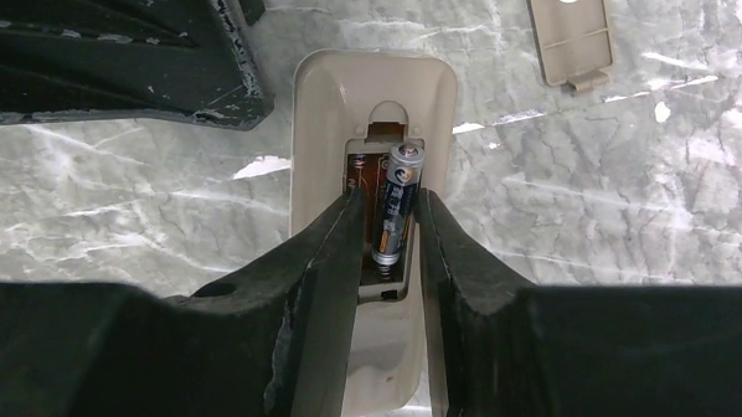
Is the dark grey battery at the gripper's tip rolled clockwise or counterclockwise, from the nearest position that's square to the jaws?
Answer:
clockwise
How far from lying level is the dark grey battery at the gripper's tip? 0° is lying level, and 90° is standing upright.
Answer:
7°
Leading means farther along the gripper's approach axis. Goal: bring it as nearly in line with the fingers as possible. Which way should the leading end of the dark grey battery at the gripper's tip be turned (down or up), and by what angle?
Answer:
turn it 65° down
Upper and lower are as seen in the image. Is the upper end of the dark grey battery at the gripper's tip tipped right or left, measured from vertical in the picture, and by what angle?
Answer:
12° right
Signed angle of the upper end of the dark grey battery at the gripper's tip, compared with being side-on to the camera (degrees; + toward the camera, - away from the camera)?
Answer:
33
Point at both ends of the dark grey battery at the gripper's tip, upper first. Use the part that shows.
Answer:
(410, 143) and (383, 274)
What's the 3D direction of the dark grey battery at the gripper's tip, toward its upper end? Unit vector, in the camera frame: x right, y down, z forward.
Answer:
[0.15, -0.83, -0.54]
